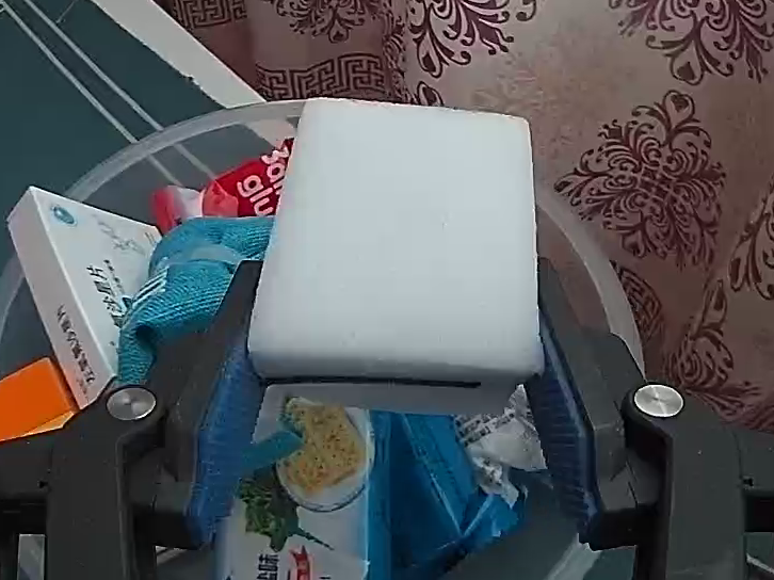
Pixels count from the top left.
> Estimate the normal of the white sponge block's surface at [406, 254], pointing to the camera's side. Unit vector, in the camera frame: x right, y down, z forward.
(0.00, -0.40, -0.92)
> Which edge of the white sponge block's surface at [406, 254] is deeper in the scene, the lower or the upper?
upper
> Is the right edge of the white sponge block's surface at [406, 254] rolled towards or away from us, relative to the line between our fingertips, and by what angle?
0 deg
